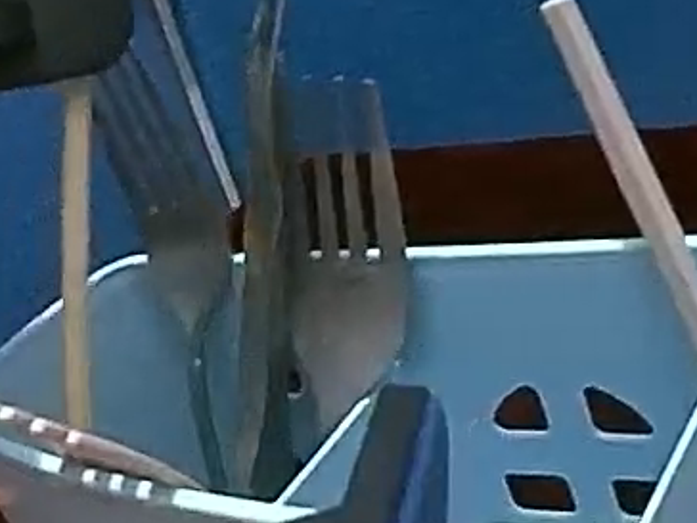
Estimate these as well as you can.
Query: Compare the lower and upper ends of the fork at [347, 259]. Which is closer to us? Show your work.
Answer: Ends: upper [351, 79]; lower [347, 439]
Axis, lower to upper (right, down, forward): (0.01, -0.90, -0.43)
Result: upper
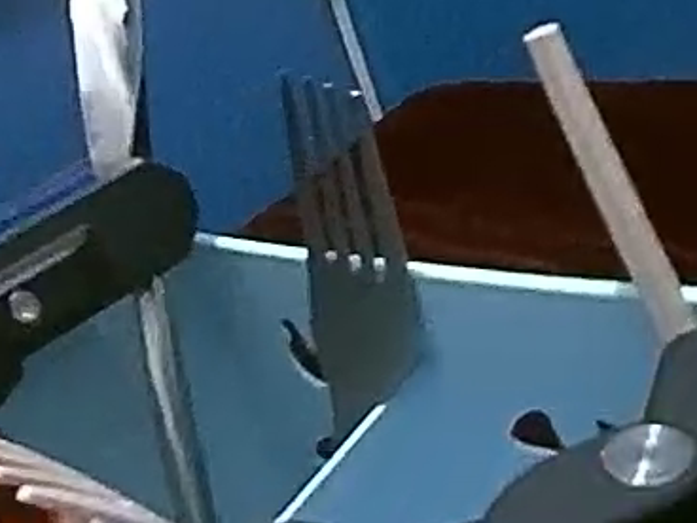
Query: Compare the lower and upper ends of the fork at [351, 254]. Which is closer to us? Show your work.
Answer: Ends: upper [326, 74]; lower [385, 432]
Axis, lower to upper (right, down, forward): (-0.13, -0.89, -0.43)
Result: upper
